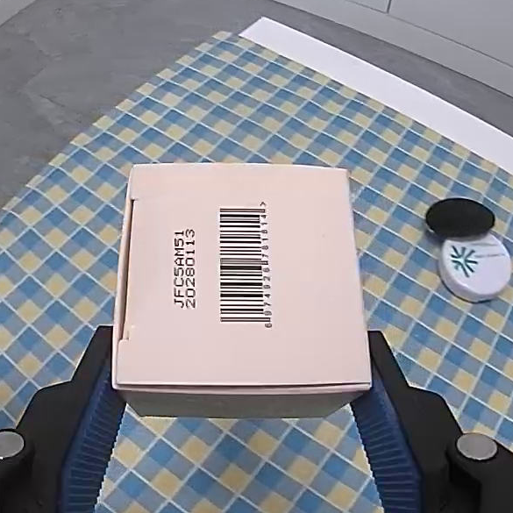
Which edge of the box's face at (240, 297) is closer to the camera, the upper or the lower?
Lower
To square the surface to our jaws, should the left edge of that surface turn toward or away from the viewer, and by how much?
Turn it 1 degree away from the viewer
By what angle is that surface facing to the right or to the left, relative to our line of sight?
2 degrees right
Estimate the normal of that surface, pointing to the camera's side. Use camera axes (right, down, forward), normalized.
(0.06, -0.40, -0.91)
